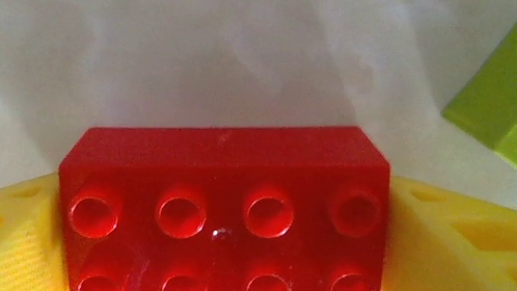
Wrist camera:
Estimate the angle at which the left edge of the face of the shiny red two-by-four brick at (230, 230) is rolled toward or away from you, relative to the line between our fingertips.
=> toward me by 1°
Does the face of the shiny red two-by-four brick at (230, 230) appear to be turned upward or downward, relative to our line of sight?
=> downward
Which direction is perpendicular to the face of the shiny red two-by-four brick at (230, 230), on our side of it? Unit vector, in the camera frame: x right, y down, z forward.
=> x=0.09, y=0.32, z=-0.94
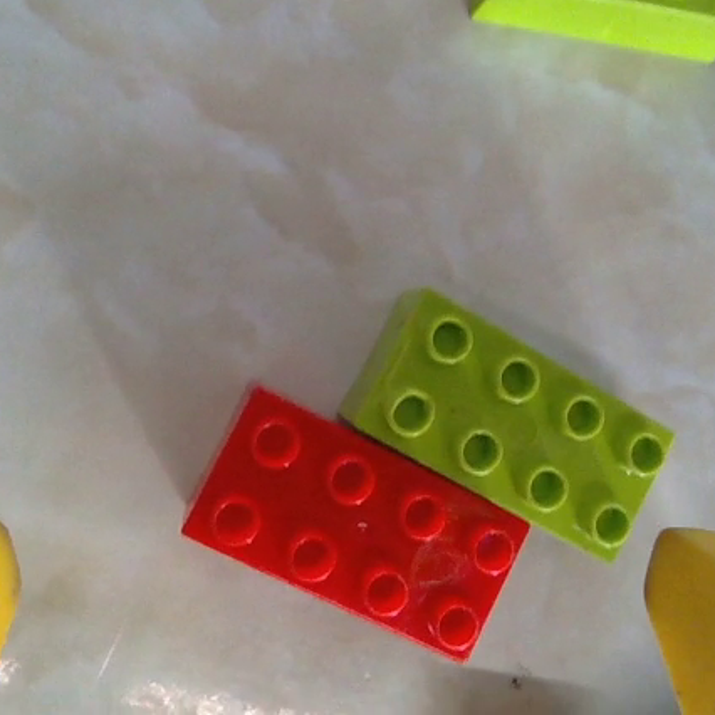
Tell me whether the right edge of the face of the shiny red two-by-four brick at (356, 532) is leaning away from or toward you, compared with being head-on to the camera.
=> away from me
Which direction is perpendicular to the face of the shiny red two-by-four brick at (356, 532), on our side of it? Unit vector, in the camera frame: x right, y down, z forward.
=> x=0.20, y=0.03, z=-0.98
